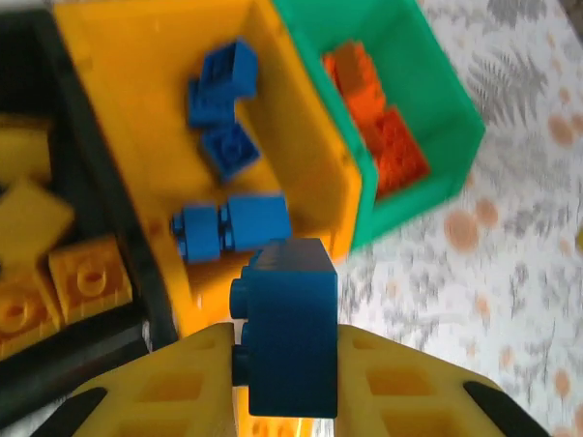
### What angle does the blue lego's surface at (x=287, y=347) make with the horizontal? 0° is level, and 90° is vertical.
28 deg

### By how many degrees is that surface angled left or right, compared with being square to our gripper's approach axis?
2 deg left

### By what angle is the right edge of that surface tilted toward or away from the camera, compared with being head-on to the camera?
2 deg toward

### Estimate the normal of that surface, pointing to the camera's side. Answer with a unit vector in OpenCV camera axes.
x=-0.01, y=0.04, z=-1.00

